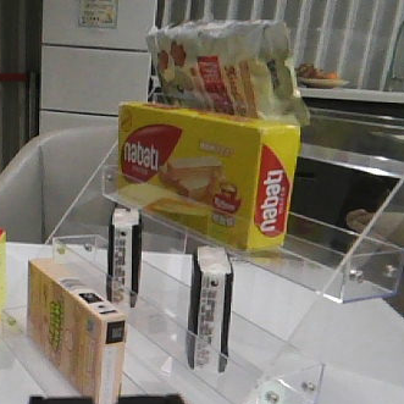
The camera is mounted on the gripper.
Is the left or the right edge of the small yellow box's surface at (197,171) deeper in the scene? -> Left.
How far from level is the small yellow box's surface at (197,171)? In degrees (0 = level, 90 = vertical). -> 89°.
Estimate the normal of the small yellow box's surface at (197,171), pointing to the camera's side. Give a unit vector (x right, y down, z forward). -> [-0.78, 0.07, -0.62]
